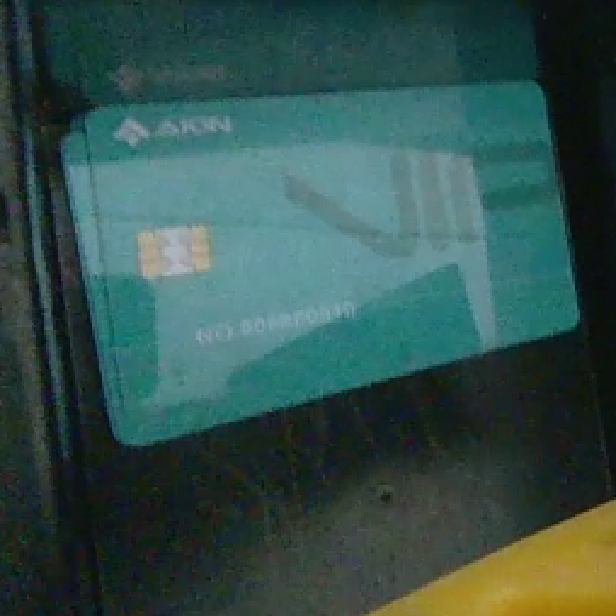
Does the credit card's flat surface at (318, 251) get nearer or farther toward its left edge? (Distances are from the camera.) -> Nearer.
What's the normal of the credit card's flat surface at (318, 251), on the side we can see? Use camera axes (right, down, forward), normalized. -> x=0.18, y=0.02, z=-0.98
